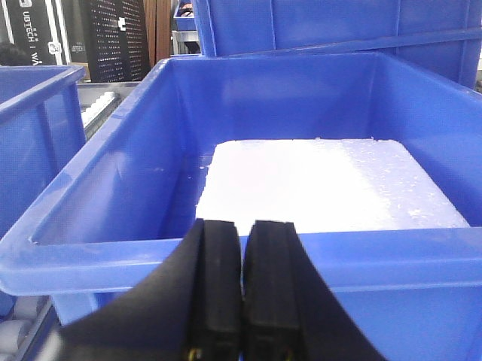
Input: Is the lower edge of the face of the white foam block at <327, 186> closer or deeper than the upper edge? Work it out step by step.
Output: Normal (right, down, forward): (-0.03, -0.87, -0.49)
Result: Closer
